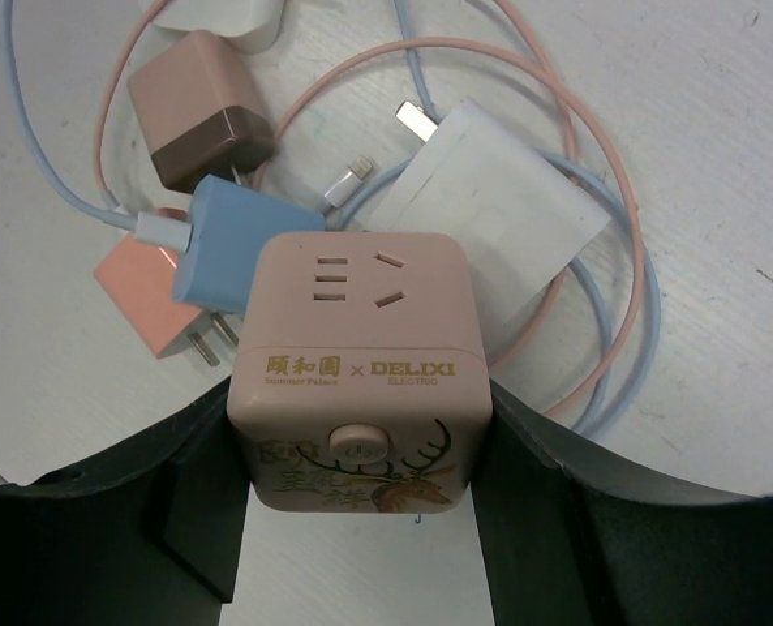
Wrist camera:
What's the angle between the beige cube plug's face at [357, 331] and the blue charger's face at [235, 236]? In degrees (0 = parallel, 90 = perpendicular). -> 38 degrees
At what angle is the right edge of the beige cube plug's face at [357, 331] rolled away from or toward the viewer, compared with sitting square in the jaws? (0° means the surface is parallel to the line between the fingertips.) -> 1 degree toward
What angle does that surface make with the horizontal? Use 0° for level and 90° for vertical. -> 46 degrees
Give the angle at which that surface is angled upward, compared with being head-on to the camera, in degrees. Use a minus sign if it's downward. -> 38
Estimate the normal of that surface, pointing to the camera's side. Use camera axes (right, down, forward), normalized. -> [0.01, -0.64, -0.77]
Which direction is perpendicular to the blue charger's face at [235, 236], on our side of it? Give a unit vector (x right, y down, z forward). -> [0.35, -0.10, -0.93]
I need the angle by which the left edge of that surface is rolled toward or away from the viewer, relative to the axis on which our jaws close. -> 18 degrees toward
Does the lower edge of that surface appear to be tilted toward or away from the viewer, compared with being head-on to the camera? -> toward
